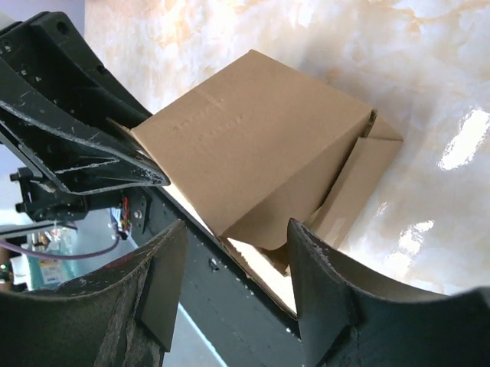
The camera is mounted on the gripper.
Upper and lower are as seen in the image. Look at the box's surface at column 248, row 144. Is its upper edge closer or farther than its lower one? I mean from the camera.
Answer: Farther.
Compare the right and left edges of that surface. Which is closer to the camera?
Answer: The right edge.
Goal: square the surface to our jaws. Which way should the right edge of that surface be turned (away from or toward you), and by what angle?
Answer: Turn it away from me by 13°.
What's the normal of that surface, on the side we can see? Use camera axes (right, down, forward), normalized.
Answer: [-0.21, -0.54, -0.82]
